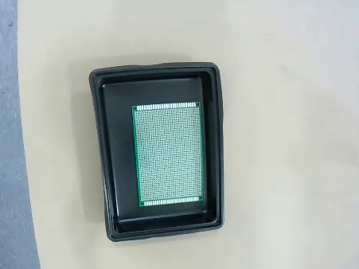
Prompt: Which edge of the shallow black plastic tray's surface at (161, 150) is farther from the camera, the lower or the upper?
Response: the lower edge

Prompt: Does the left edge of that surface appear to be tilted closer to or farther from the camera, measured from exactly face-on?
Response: closer to the camera

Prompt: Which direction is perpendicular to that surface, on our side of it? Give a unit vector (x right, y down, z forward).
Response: [0.24, 0.09, -0.97]

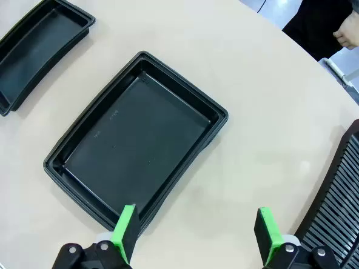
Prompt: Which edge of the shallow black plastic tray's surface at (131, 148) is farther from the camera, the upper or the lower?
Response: the upper edge

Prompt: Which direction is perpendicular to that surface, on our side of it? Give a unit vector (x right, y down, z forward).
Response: [0.09, -0.23, -0.97]

